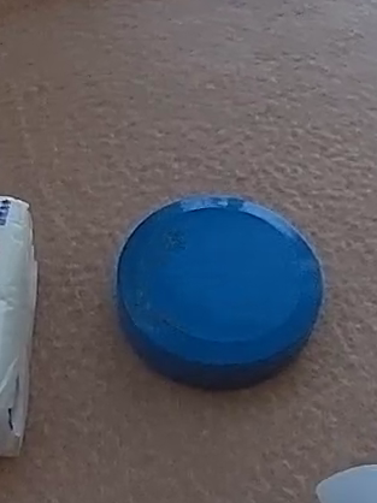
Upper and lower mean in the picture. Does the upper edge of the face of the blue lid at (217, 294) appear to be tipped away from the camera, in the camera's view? Yes.
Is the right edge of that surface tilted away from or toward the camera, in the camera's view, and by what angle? Away by 7°.
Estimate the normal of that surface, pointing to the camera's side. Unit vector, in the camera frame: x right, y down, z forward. x=0.07, y=-0.59, z=-0.80
